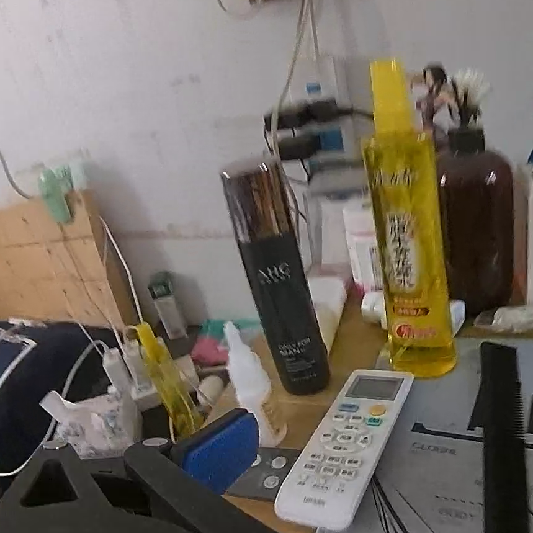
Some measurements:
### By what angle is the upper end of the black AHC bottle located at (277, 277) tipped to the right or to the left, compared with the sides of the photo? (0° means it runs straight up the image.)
14 degrees left

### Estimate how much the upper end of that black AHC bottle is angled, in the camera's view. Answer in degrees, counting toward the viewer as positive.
26

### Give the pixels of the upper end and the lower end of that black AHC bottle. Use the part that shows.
(249, 158) and (310, 395)

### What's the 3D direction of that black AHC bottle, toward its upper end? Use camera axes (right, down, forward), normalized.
[-0.24, -0.89, -0.38]

